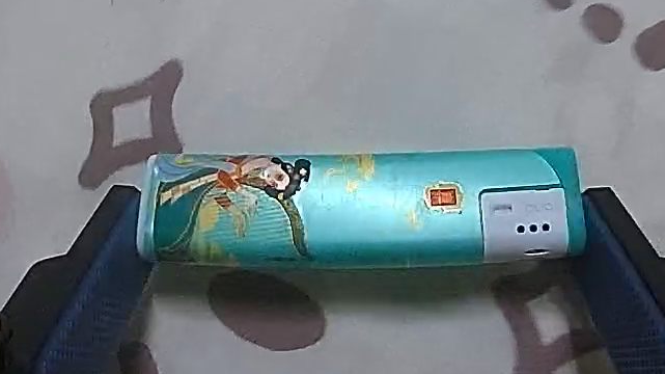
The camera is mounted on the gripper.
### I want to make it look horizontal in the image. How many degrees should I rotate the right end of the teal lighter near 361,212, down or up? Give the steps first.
Ends: right 585,204; left 138,205
Result: 0°.

